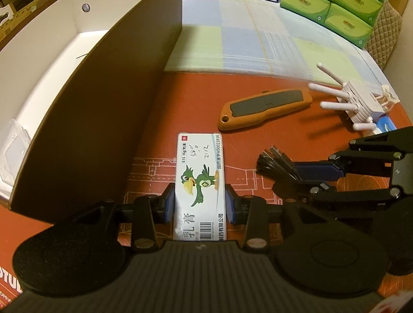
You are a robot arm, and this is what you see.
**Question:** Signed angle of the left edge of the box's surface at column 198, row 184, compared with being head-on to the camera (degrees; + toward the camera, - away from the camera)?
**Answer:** 0

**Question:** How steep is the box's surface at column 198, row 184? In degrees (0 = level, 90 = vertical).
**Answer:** 6 degrees

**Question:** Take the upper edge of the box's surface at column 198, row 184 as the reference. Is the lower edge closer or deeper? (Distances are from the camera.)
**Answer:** closer

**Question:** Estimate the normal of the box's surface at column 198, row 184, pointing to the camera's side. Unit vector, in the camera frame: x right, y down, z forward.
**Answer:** [0.03, -0.50, -0.86]

